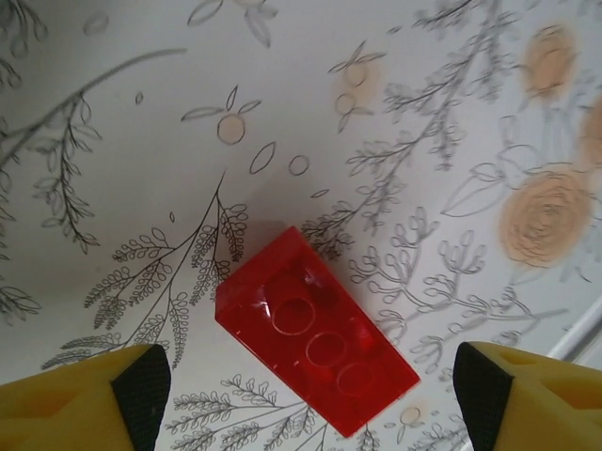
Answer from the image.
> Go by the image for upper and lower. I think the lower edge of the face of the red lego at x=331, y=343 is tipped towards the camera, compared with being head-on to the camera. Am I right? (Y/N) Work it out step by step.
Normal (right, down, forward): x=0.23, y=0.27, z=-0.93
Result: N
